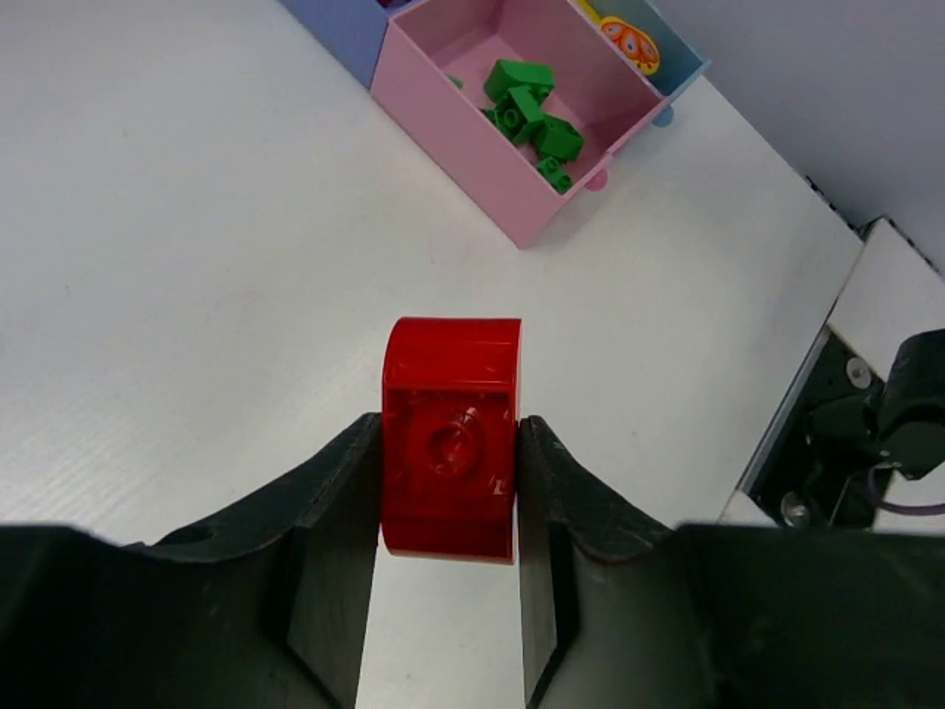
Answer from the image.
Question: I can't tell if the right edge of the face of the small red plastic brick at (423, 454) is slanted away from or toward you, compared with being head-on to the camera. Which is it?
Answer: toward me

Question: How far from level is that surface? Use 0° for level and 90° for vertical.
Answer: 34 degrees

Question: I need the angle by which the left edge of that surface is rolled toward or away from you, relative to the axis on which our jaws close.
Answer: away from me by 6 degrees

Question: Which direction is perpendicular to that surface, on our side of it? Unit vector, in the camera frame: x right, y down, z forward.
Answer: x=-0.10, y=0.06, z=-0.99

